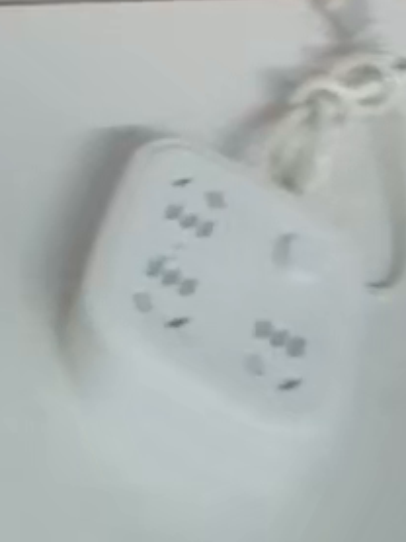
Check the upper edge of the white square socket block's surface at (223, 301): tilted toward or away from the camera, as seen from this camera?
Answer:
away
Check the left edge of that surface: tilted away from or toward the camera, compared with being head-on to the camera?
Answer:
toward
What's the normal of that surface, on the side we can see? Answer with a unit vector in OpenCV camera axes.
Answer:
x=0.34, y=-0.58, z=-0.74
